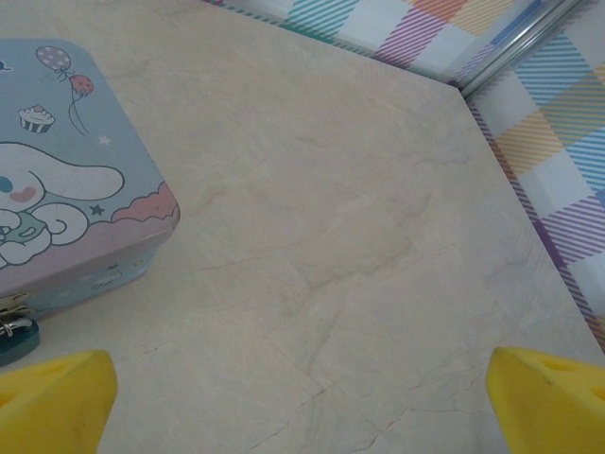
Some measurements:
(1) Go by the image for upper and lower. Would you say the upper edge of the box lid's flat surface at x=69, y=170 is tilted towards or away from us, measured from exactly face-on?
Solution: away
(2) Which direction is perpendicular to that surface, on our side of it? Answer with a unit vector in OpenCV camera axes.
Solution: x=0.51, y=-0.44, z=-0.74
